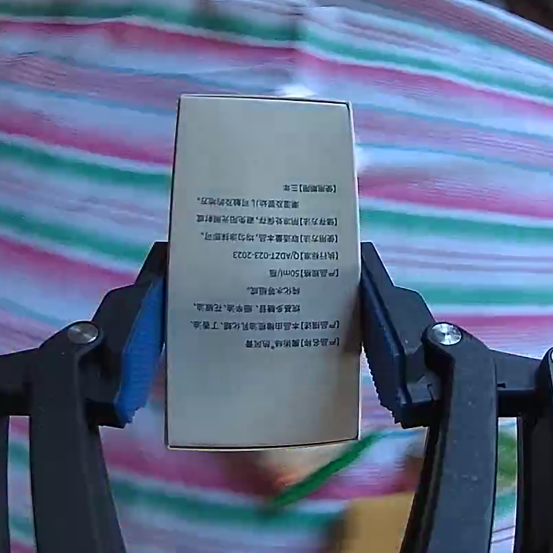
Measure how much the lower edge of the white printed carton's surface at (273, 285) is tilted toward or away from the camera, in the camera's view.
Toward the camera by 3°.
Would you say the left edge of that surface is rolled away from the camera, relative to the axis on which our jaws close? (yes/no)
No.
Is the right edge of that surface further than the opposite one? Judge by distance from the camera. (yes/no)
Yes.
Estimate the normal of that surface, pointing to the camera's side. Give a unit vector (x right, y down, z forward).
x=0.19, y=-0.08, z=-0.98
